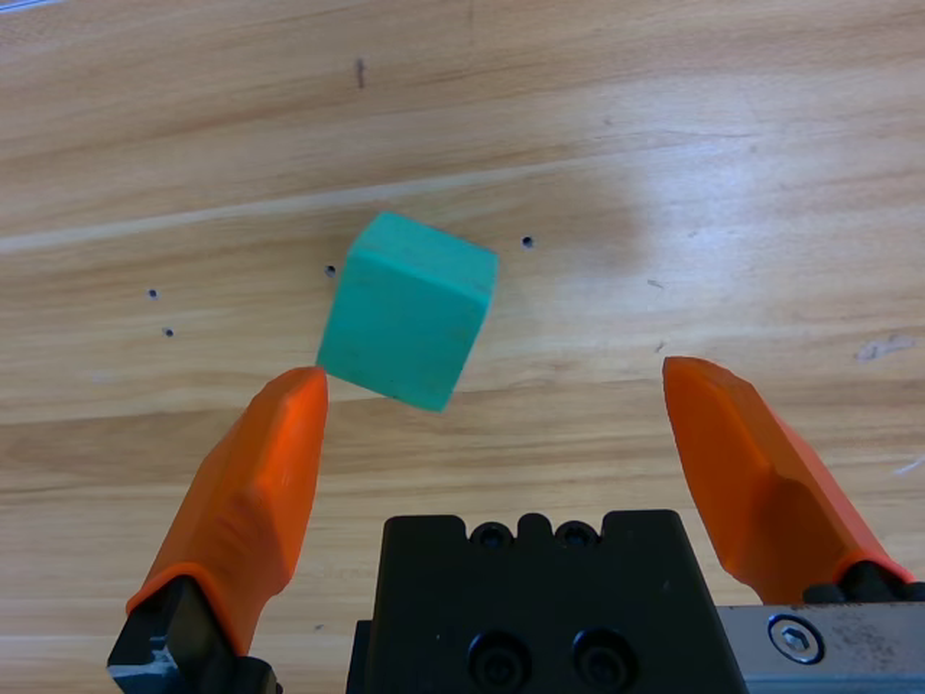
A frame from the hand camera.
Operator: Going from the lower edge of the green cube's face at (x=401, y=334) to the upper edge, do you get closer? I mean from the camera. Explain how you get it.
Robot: Normal (right, down, forward): [-0.09, 0.46, -0.88]
Result: yes
